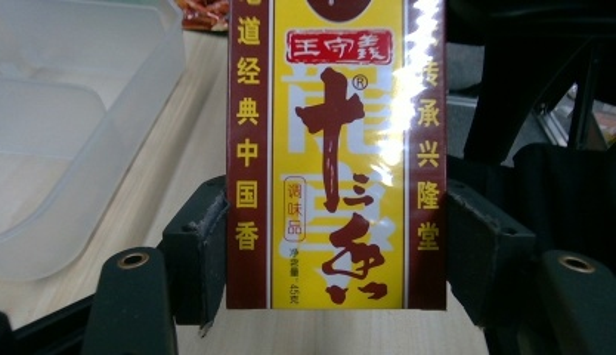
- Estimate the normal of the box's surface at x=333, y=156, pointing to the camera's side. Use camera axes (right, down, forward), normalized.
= x=-0.01, y=-0.04, z=-1.00
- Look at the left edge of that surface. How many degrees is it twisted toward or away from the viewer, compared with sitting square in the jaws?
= Away from the viewer by 1°.
